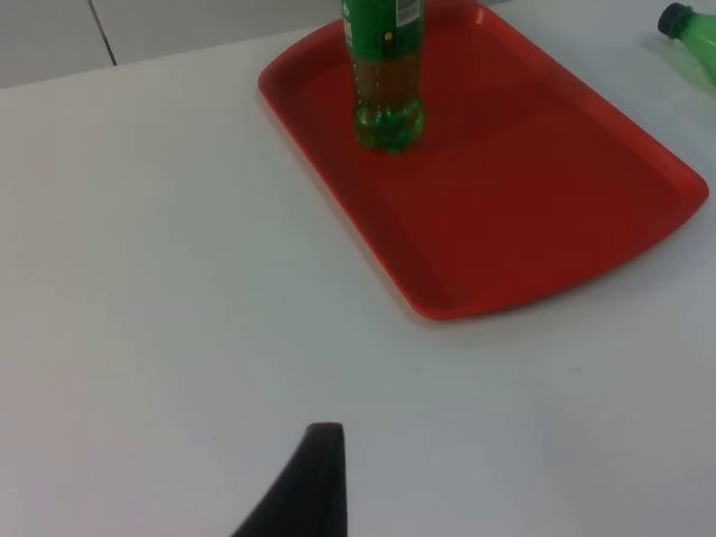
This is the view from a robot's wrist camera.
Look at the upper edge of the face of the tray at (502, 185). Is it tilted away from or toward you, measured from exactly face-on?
Away
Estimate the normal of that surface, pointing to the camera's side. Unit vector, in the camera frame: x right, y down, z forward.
x=-0.06, y=-0.65, z=-0.76
